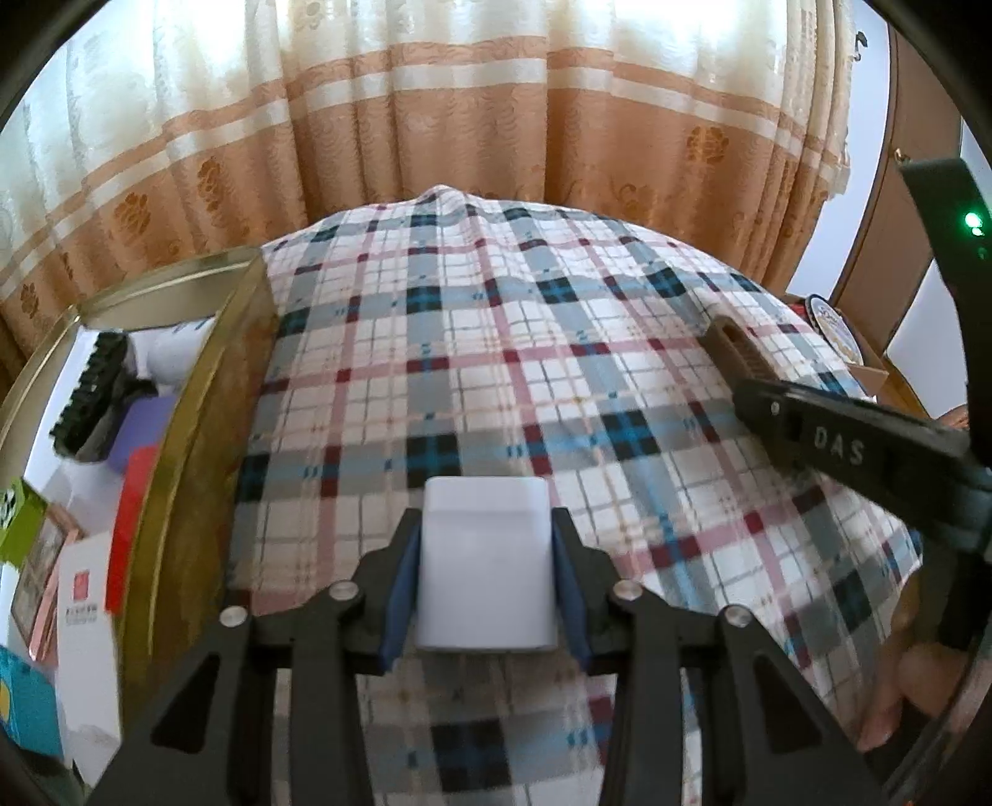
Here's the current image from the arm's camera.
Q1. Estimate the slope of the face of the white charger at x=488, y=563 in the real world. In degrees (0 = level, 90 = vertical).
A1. 2°

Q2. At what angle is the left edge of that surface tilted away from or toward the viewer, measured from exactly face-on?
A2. 0°

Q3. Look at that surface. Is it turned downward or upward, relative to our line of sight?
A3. up

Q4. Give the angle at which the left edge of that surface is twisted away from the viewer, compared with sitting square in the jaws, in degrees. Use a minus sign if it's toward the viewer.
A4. 1

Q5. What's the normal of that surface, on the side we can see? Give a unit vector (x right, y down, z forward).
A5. x=0.01, y=-0.63, z=-0.77

